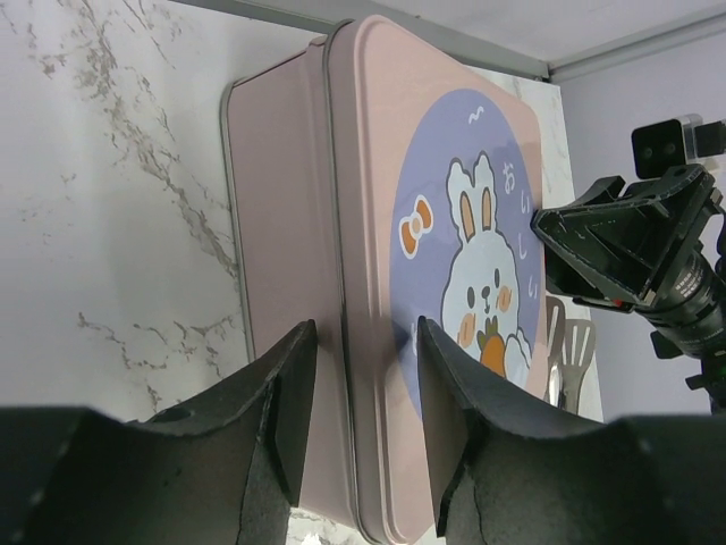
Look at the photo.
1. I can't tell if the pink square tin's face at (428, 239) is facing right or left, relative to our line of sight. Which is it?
Right
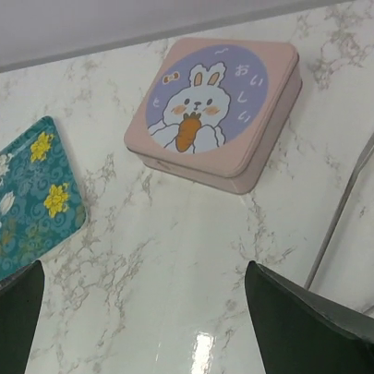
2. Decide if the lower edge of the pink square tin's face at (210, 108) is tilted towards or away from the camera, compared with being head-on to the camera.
Towards the camera
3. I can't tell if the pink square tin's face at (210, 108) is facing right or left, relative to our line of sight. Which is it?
Left
